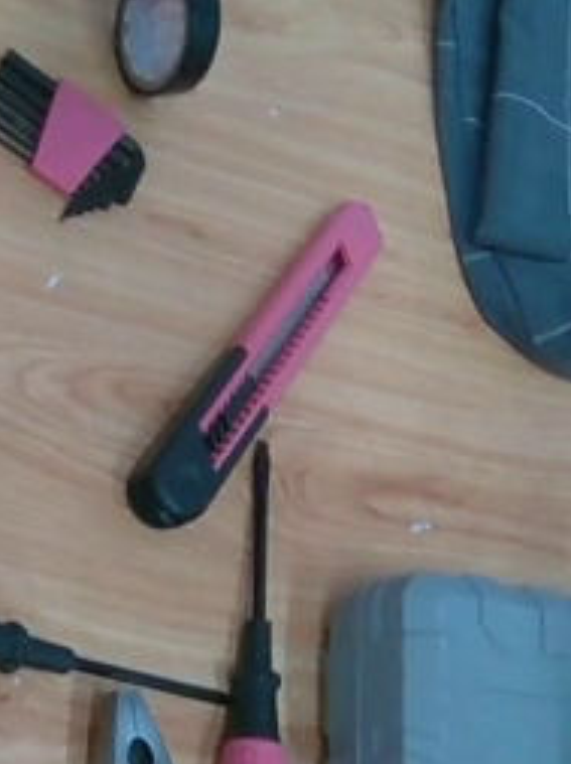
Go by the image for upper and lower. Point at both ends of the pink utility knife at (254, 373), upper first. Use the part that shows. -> (372, 209) and (146, 523)
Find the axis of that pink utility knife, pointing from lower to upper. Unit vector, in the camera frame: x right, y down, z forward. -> (0.40, -0.59, 0.70)
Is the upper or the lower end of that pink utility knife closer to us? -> The lower end
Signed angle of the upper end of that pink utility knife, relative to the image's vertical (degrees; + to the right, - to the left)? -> 36
